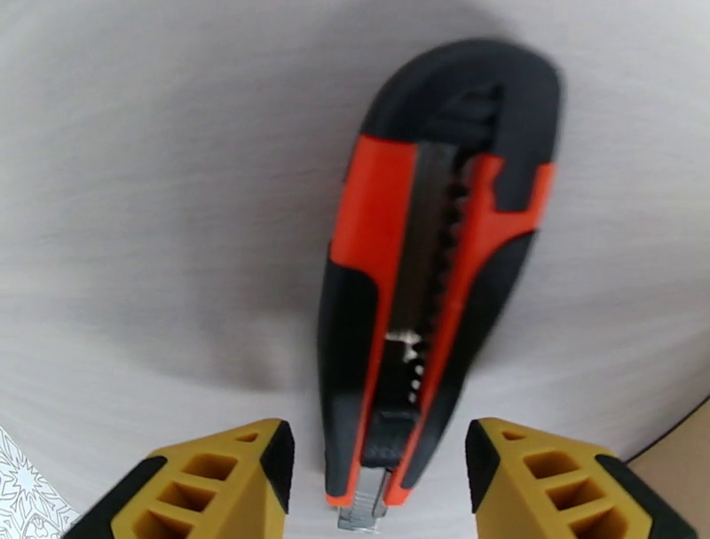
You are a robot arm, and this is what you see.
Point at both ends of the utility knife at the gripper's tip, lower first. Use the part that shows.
x=346, y=530 and x=481, y=34
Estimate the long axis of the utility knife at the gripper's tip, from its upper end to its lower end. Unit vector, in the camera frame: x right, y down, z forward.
(-0.17, 0.90, 0.41)
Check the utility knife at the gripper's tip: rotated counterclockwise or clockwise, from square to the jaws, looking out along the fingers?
clockwise
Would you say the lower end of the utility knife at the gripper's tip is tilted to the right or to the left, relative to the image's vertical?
to the left
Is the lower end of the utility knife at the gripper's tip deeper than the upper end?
yes
